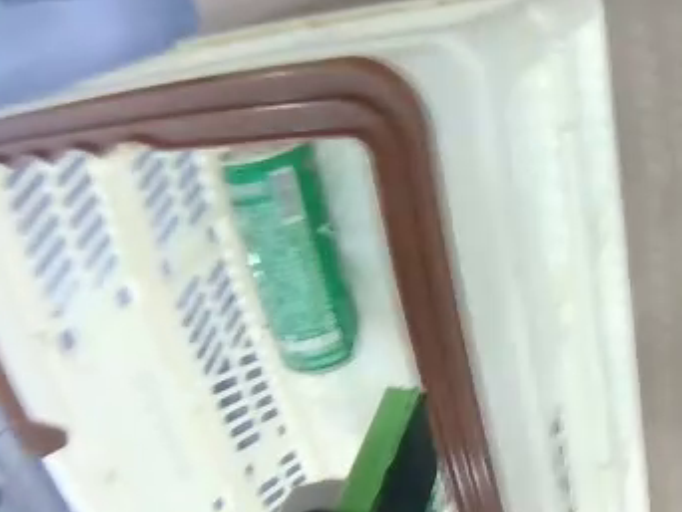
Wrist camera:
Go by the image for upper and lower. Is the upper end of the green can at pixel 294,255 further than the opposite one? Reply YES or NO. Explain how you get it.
Ends: upper 264,141; lower 329,369
Axis, lower to upper (right, down, forward): (-0.24, -0.90, -0.37)
Result: NO
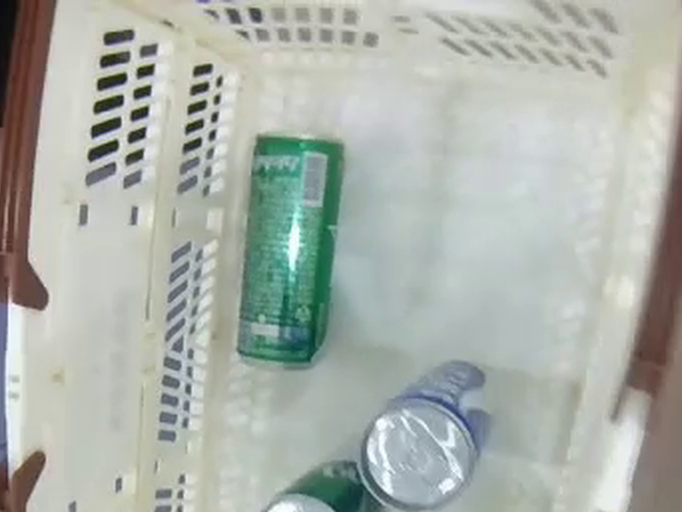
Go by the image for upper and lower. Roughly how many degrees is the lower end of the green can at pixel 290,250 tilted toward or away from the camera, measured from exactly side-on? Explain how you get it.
Ends: lower 283,365; upper 298,136
Axis, upper to lower (right, down, forward): (-0.08, 1.00, 0.05)
Result: away from the camera by 3 degrees
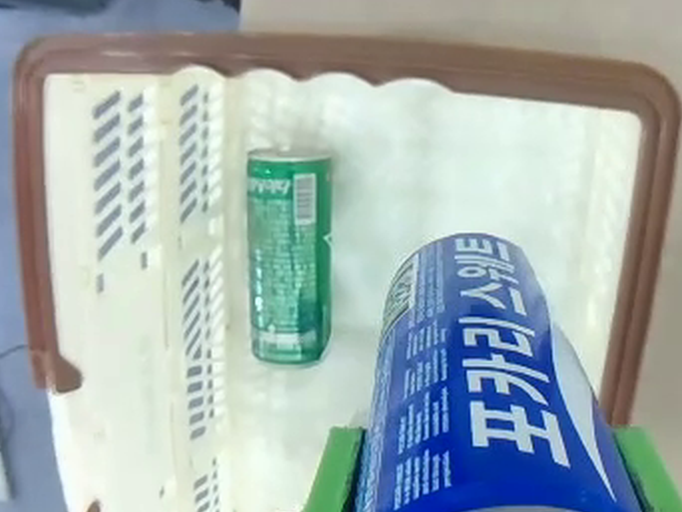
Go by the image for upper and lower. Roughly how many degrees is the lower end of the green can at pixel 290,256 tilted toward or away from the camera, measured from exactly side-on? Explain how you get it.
Ends: lower 291,363; upper 290,150
Axis, upper to lower (right, down, forward): (-0.01, 0.97, 0.25)
Result: away from the camera by 15 degrees
